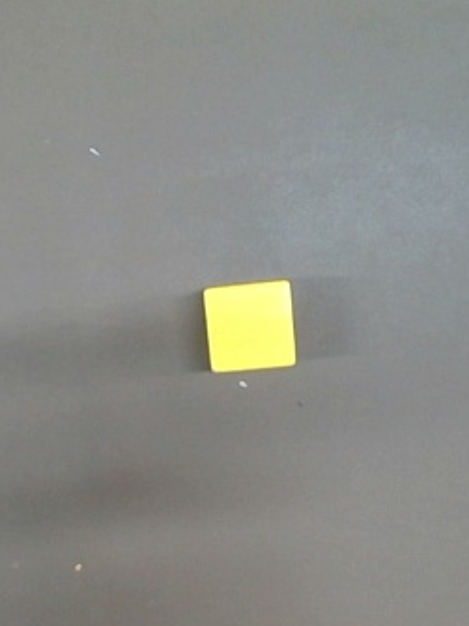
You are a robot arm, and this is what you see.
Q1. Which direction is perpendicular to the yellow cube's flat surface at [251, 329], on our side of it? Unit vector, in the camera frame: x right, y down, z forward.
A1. [-0.10, -0.04, -0.99]

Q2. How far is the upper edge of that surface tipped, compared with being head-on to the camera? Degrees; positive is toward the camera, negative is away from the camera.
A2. -1

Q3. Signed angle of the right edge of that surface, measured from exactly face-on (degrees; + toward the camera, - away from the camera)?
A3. 4

